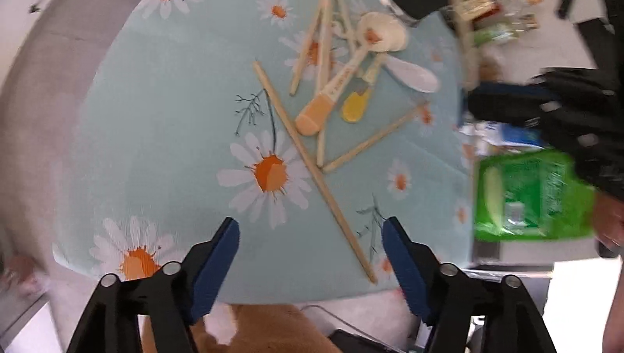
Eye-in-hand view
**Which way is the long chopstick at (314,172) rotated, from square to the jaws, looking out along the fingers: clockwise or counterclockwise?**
Counterclockwise

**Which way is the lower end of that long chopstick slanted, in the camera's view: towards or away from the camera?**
Away from the camera

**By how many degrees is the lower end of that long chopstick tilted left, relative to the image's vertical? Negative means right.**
-29

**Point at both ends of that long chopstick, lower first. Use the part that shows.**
(375,283) and (254,61)

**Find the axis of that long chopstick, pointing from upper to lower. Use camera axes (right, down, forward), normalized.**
(0.47, 0.85, 0.24)

